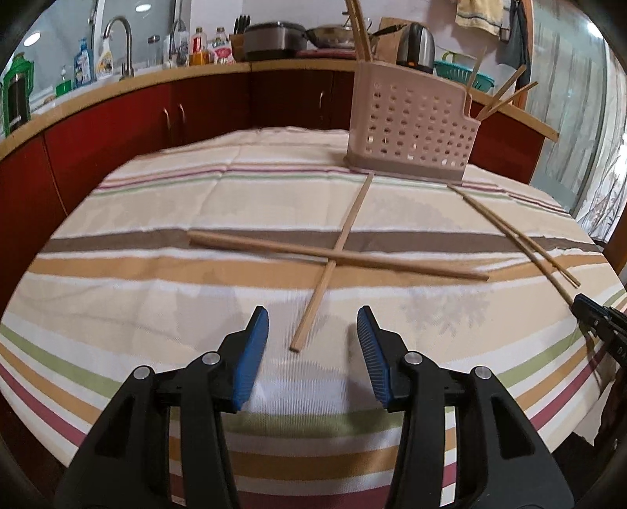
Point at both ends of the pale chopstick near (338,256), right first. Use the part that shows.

(488,278) and (187,234)

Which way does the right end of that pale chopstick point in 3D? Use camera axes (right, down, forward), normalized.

x=0.99, y=0.15, z=-0.06

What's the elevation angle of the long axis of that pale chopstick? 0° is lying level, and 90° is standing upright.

1 degree

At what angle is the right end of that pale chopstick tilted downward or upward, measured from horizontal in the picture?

down by 8 degrees

